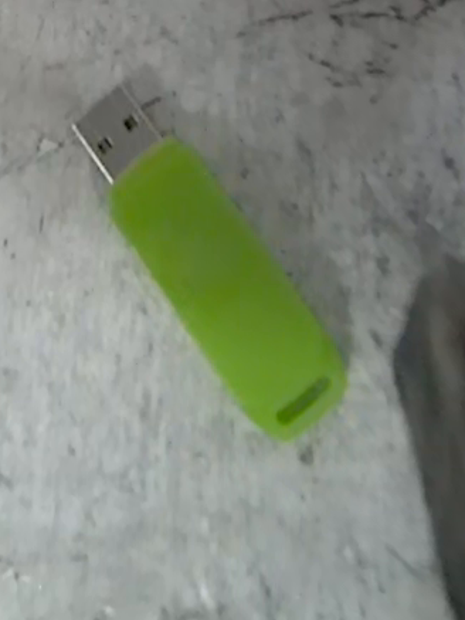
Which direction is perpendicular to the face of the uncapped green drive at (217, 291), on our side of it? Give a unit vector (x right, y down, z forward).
(-0.05, 0.17, -0.98)
